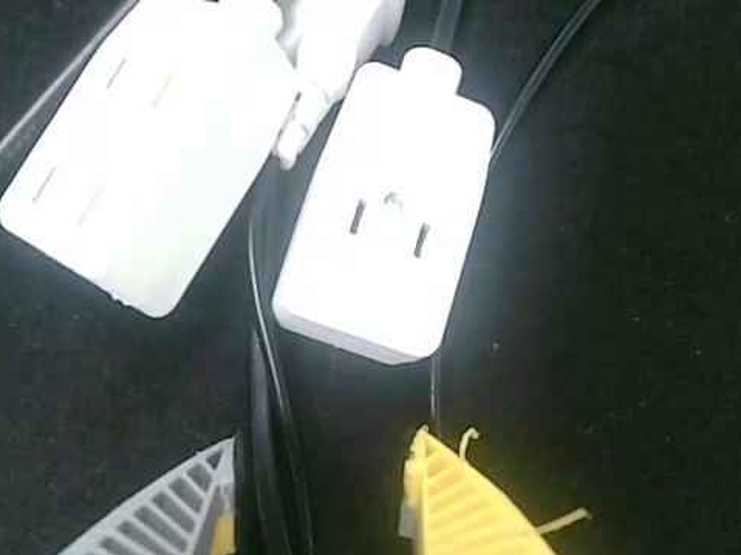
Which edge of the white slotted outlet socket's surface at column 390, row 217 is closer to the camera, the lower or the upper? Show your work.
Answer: Normal (right, down, forward): (0.22, -0.22, -0.95)
Result: lower
